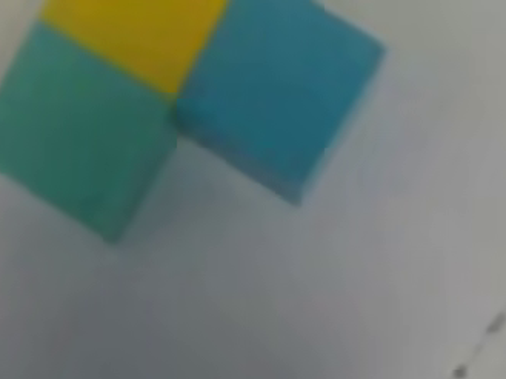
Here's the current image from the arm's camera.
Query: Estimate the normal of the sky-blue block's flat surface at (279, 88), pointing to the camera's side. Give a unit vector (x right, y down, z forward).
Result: x=0.09, y=-0.12, z=-0.99
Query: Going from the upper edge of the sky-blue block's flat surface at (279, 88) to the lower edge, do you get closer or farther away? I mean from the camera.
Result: Closer
